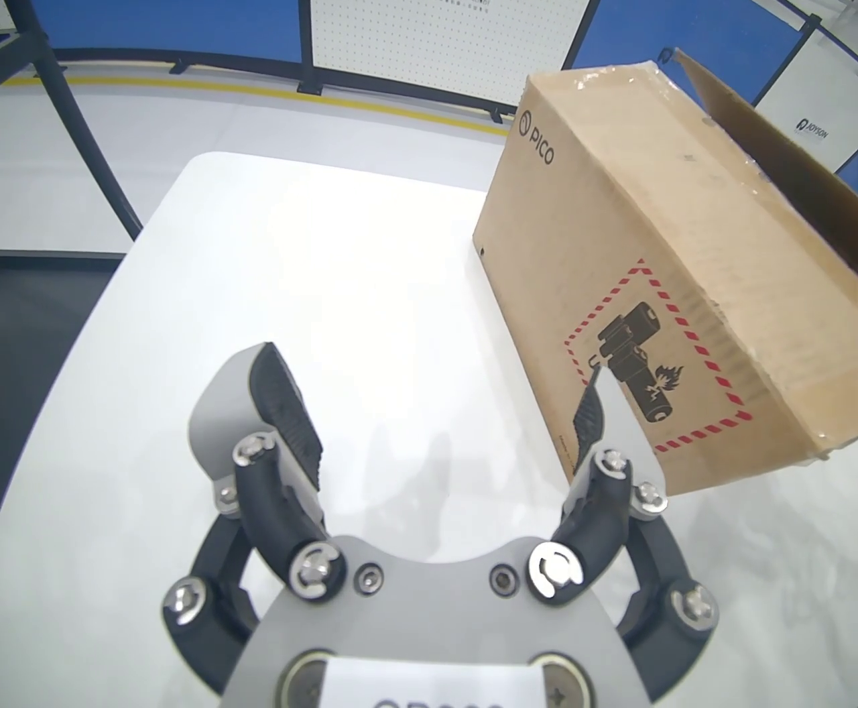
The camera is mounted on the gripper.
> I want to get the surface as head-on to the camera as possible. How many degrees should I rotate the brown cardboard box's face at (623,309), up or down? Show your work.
Normal (right, down, forward): [-0.95, 0.14, -0.28]
Result: turn it up by 6°
